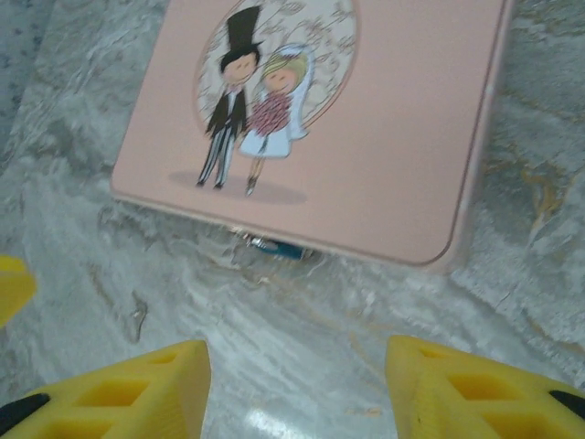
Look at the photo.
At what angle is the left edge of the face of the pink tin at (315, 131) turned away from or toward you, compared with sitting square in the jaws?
Away by 28 degrees
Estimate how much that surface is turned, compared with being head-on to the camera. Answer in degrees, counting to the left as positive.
28
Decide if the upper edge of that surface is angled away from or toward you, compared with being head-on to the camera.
Away
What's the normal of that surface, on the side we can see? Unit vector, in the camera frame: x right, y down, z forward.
[-0.48, -0.20, -0.85]
